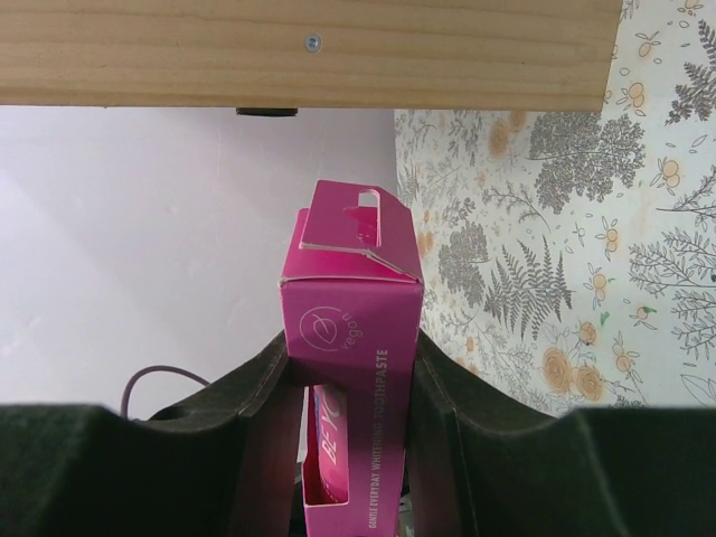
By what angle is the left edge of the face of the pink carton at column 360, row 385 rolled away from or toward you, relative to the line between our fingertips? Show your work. Normal (right, down, forward): (-0.05, 0.53, -0.85)
Line between the fingertips: (1.00, 0.00, -0.01)
Result: 3 degrees away from me
